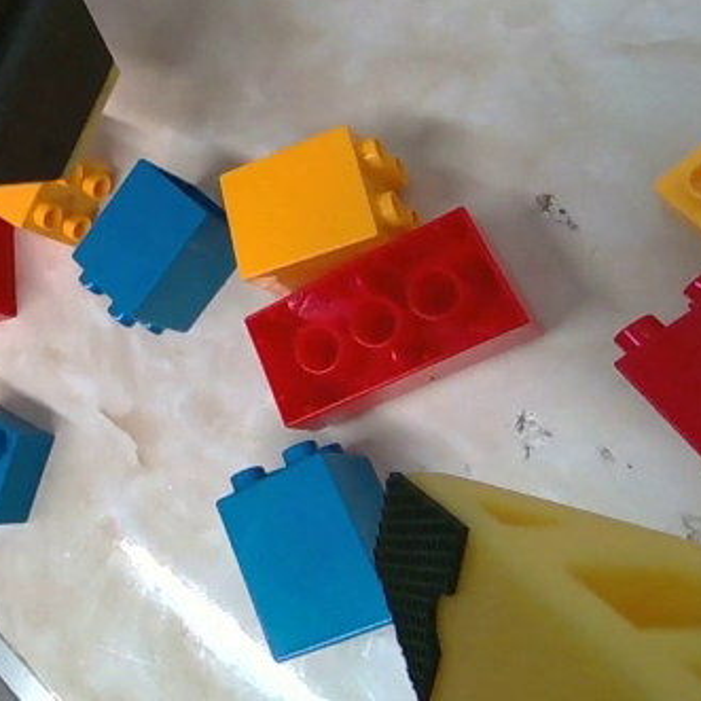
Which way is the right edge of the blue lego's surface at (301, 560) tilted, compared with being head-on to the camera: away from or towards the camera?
Towards.
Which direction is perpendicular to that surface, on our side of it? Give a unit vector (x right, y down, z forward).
[-0.35, -0.12, -0.93]
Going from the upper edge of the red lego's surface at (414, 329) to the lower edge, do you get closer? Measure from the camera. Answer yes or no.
Yes.
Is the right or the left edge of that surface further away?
Left.
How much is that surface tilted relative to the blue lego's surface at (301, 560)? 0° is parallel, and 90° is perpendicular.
1 degree.
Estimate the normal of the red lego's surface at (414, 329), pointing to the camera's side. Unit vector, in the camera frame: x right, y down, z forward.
[-0.34, -0.12, -0.93]
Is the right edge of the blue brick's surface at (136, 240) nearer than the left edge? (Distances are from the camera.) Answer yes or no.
Yes.
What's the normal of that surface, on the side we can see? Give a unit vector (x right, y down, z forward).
[-0.35, -0.10, -0.93]
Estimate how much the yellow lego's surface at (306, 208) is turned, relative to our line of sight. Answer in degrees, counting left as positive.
24
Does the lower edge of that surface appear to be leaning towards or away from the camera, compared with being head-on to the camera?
Towards.
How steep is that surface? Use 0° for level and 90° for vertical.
0 degrees.
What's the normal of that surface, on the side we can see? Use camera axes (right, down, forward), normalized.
[-0.35, -0.12, -0.93]
